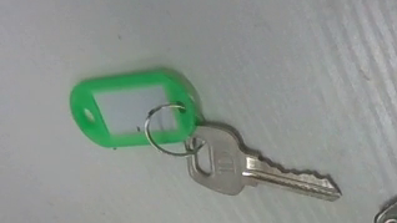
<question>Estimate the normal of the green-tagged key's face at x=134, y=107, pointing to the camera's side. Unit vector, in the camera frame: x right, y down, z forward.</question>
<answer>(-0.58, 0.33, -0.74)</answer>
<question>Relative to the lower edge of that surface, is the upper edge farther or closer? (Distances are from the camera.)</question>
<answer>Closer.</answer>
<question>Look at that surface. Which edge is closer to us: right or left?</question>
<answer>The right edge.</answer>
